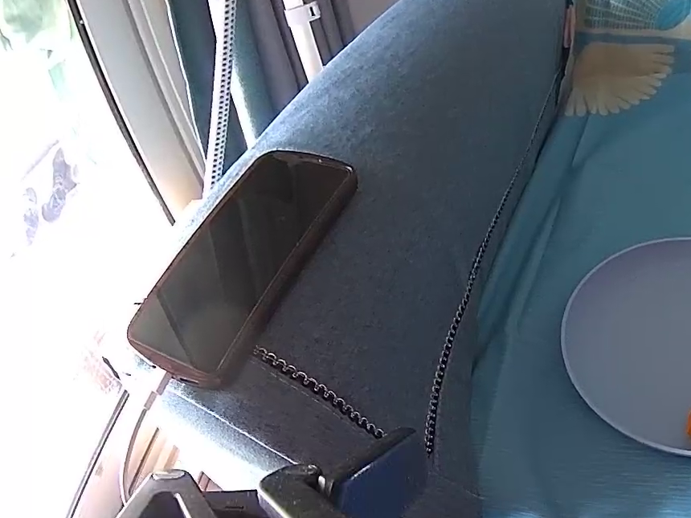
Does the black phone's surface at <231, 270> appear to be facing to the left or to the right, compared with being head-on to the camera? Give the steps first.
Normal (right, down, forward): (-0.16, -0.67, -0.73)
Result: left
